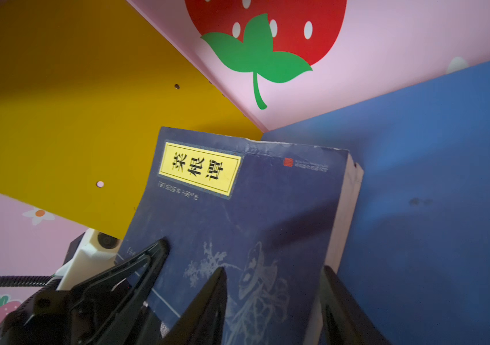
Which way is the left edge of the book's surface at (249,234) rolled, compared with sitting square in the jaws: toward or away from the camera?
away
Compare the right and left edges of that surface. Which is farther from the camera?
left
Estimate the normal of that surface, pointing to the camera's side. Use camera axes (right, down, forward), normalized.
(-0.57, -0.27, -0.78)
